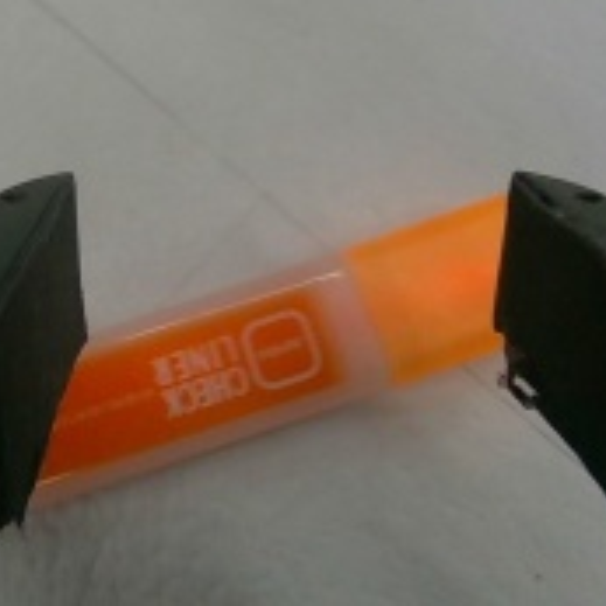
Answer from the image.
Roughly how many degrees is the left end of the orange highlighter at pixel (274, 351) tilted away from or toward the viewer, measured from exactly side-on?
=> toward the viewer by 6°
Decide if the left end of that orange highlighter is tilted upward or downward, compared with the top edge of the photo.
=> downward
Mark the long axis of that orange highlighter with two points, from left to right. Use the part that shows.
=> (16, 450) and (529, 252)
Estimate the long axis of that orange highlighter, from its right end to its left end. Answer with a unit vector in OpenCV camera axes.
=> x=-0.92, y=0.36, z=-0.15
